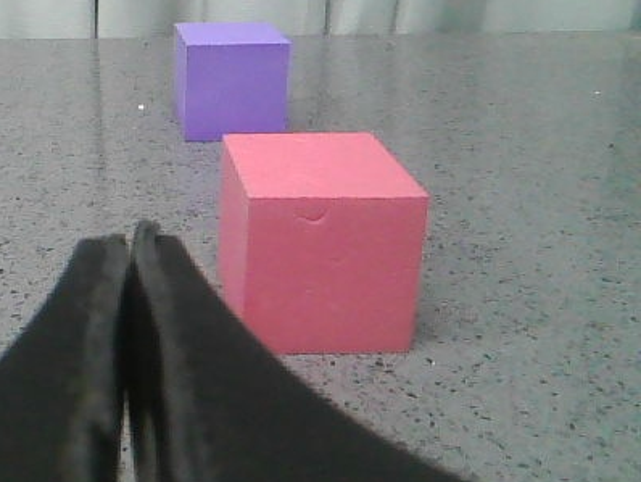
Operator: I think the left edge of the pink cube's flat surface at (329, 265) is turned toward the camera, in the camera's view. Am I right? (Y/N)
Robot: Y
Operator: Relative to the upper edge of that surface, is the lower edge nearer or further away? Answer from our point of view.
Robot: Further away
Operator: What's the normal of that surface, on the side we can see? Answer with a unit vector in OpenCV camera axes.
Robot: x=0.19, y=0.47, z=-0.86
